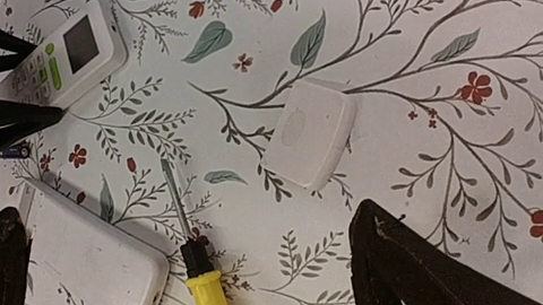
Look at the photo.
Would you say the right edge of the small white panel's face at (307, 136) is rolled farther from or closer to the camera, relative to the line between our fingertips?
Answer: closer
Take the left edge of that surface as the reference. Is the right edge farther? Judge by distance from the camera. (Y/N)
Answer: N
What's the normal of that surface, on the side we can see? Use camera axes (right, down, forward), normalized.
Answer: (-0.41, -0.10, -0.91)
